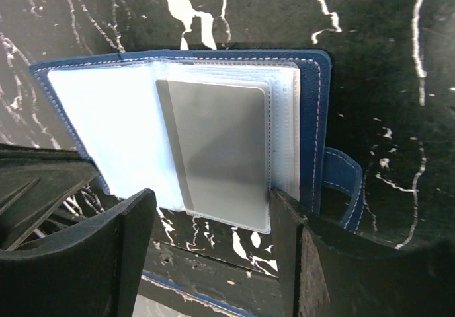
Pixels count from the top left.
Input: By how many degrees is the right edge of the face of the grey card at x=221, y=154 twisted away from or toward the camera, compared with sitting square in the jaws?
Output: Toward by 23°.
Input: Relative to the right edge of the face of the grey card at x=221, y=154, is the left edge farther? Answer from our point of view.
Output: Yes.
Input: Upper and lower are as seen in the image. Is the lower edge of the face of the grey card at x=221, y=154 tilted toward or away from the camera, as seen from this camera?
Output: Away.
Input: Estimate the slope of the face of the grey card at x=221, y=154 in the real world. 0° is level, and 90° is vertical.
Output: 5°.
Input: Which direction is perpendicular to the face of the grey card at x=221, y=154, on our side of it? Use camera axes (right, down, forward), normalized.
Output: (-0.37, 0.54, -0.75)
